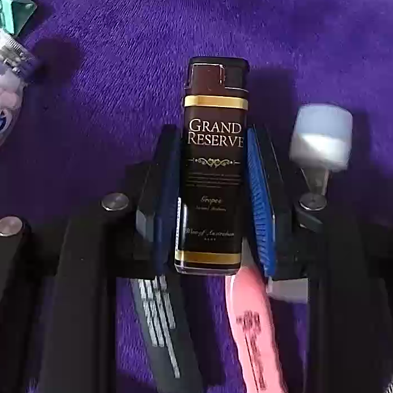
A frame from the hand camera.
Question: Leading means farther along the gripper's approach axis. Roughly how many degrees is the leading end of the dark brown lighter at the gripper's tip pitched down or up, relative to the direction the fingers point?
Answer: 54 degrees up

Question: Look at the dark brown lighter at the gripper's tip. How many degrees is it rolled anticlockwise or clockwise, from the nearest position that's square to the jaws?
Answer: 2 degrees clockwise

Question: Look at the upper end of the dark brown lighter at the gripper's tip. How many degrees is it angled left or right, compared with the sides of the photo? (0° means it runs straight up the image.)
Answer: 2 degrees right

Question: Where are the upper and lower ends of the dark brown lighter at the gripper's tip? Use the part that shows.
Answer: [215, 57] and [207, 274]

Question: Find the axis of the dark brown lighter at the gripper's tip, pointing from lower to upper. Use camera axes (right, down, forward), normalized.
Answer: (0.04, -1.00, -0.06)

